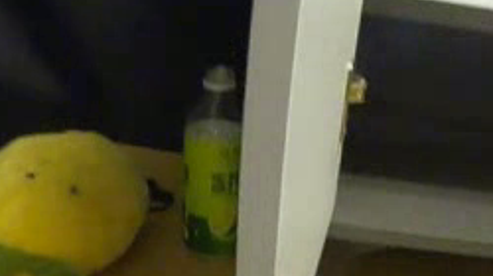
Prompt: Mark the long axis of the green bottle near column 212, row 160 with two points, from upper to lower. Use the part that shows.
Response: column 220, row 66 and column 208, row 254

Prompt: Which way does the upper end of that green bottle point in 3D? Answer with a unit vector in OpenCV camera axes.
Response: [0.08, -0.94, -0.32]

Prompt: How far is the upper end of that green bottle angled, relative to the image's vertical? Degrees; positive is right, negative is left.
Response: 4

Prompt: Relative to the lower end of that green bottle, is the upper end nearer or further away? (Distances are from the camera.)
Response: Nearer

